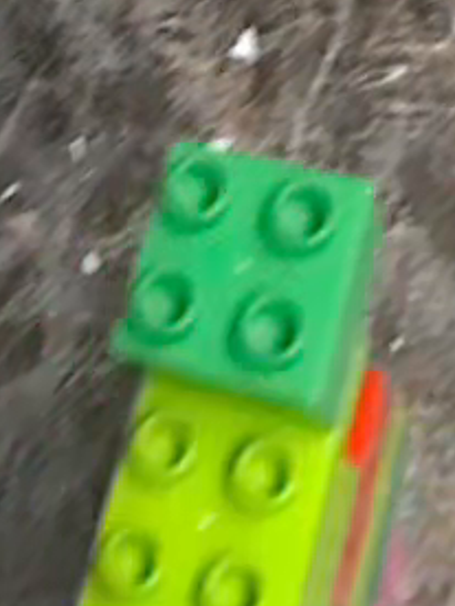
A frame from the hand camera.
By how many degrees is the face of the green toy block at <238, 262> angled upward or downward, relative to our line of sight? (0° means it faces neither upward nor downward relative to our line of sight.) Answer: 14° up.
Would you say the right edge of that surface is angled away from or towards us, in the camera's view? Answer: Towards.
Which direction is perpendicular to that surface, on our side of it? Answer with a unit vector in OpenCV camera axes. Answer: x=-0.24, y=-0.21, z=-0.95
